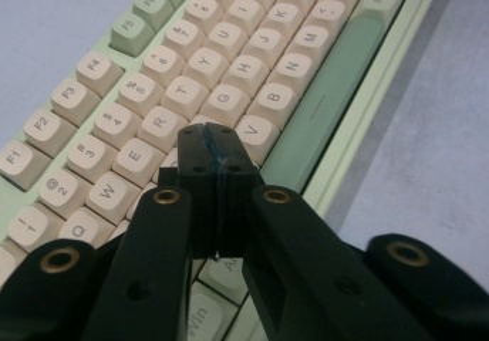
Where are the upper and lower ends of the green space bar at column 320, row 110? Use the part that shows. column 373, row 17 and column 276, row 188
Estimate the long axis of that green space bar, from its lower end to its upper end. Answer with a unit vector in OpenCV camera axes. [0.48, -0.80, 0.35]
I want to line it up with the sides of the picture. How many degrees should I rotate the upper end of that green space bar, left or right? turn it 29 degrees left
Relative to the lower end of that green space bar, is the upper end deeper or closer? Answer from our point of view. deeper
